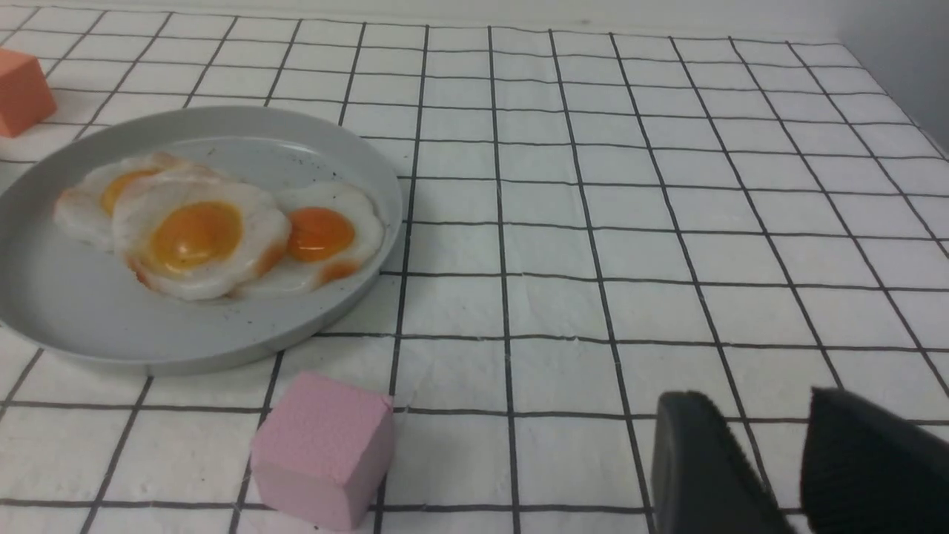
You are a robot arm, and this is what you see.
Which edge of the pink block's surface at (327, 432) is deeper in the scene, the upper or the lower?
The upper edge
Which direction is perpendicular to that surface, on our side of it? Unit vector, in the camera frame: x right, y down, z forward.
[0.03, -0.71, -0.70]
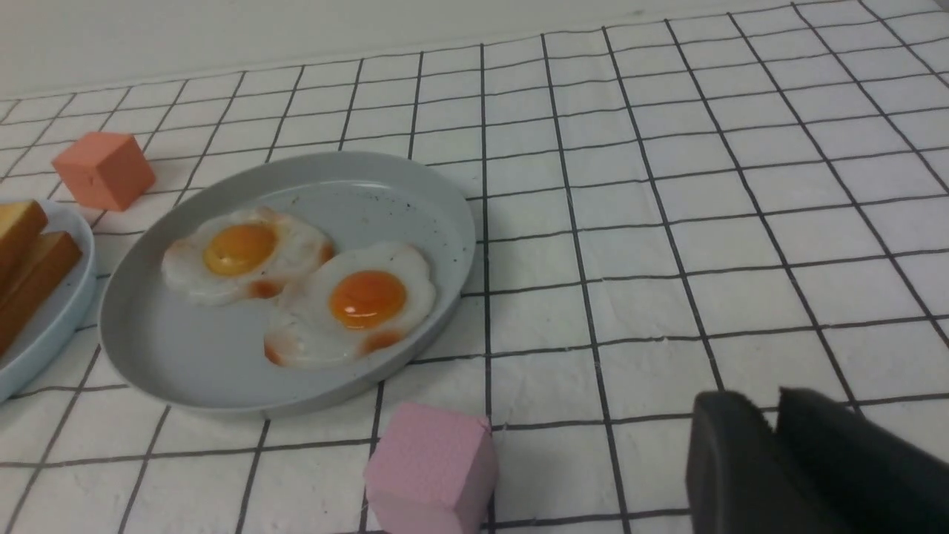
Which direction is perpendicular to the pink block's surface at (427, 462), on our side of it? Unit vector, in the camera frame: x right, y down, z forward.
[-0.16, -0.71, -0.69]
